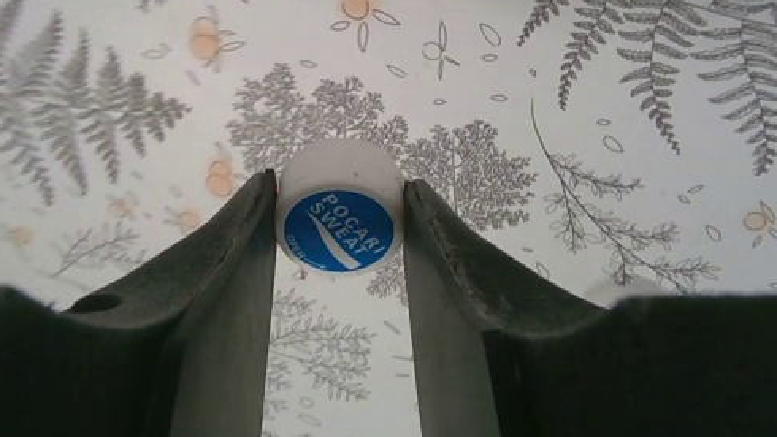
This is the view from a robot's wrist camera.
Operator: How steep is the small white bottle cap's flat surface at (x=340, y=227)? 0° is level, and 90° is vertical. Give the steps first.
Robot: Normal (right, down, forward): [0.07, 0.63, -0.77]
Up: [-0.13, 0.51, -0.85]
Result: 14 degrees.
